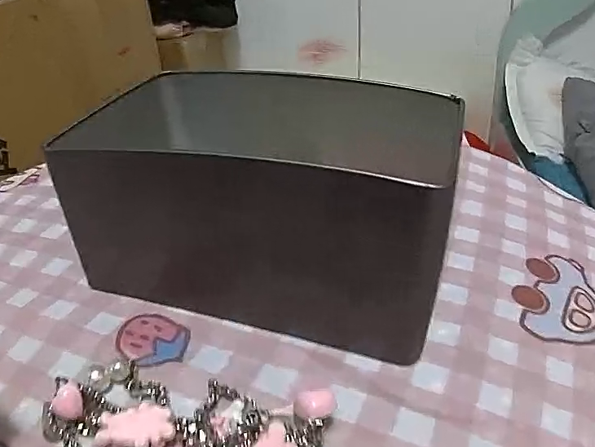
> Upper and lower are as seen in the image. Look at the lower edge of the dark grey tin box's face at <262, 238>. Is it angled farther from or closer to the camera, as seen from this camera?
Farther.
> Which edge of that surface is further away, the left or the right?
The left edge.
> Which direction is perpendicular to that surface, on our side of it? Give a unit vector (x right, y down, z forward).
[-0.31, 0.50, -0.81]
